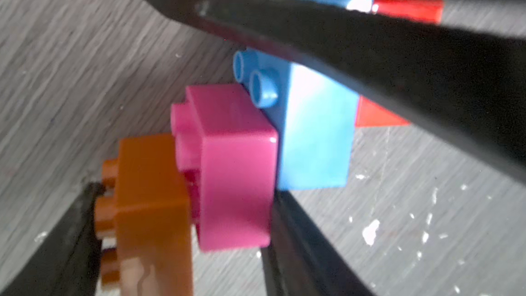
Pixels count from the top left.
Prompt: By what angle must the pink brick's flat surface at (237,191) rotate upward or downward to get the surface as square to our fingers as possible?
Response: turn it 22 degrees downward

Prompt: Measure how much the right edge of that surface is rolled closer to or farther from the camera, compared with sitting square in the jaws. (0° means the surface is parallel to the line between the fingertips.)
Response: 5 degrees farther from the camera

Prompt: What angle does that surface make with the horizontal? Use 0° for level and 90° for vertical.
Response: 7 degrees

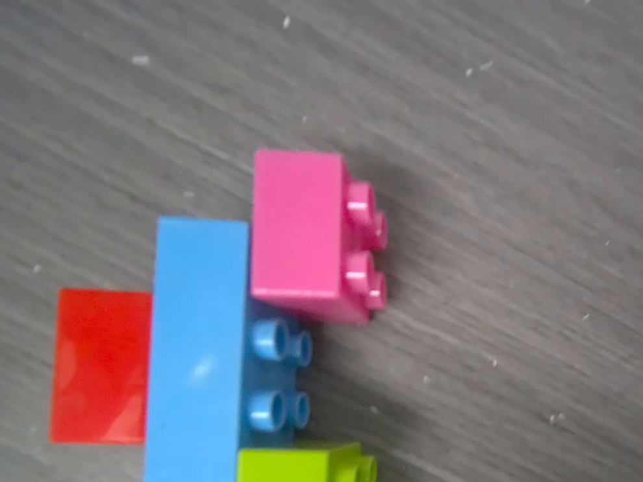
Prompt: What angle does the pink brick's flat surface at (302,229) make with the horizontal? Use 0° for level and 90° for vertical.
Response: 1 degree

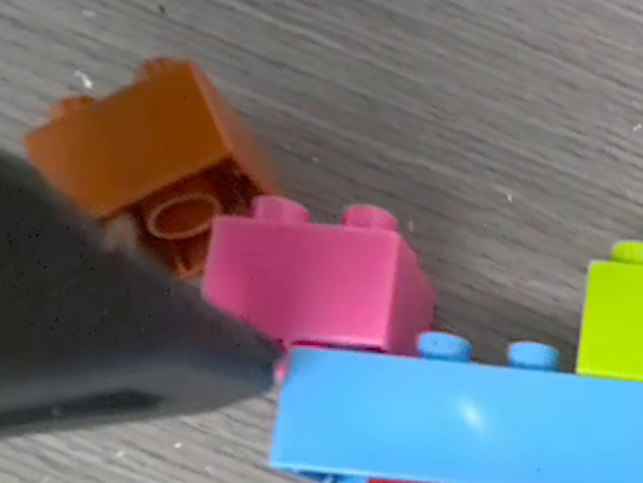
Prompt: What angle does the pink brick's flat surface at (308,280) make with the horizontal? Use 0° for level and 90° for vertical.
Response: 2 degrees

